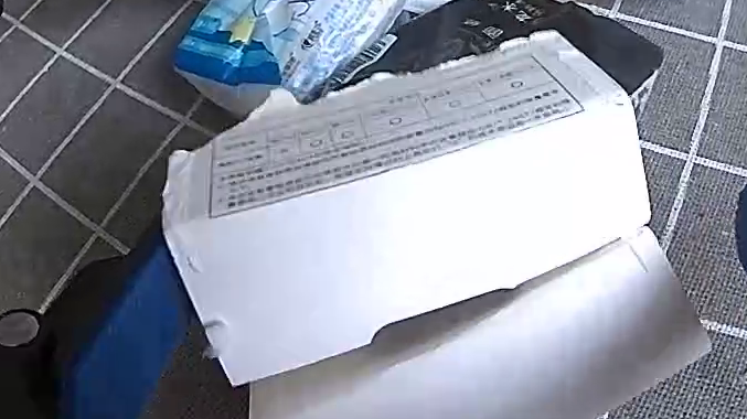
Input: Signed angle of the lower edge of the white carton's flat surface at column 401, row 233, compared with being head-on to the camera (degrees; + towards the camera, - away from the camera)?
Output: -23
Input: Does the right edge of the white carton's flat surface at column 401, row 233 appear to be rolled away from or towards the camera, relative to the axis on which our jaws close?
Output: away
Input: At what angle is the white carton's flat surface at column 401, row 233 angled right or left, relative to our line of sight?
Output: right by 6 degrees
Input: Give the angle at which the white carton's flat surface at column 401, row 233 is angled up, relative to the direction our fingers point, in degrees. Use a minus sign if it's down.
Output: 12
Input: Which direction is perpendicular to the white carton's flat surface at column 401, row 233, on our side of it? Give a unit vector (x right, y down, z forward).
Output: x=0.06, y=0.36, z=-0.93
